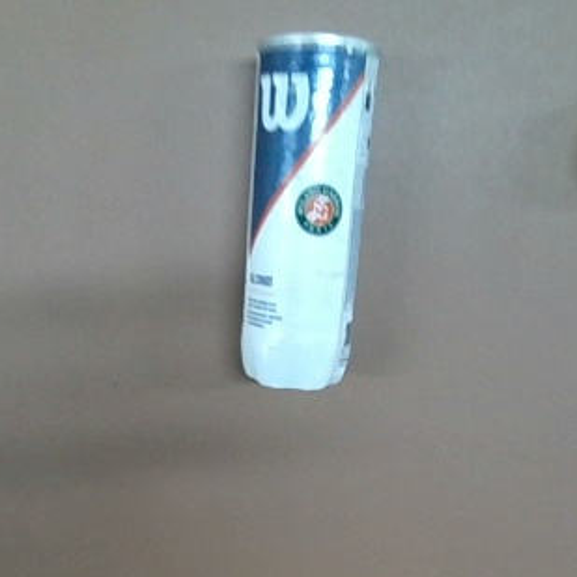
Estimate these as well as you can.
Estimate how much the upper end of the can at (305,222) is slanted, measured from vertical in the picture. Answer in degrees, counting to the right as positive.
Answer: 4
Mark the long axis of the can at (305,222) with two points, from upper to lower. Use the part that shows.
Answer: (316,33) and (294,389)
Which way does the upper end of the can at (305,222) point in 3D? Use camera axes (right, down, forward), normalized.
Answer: (0.05, -0.99, -0.10)
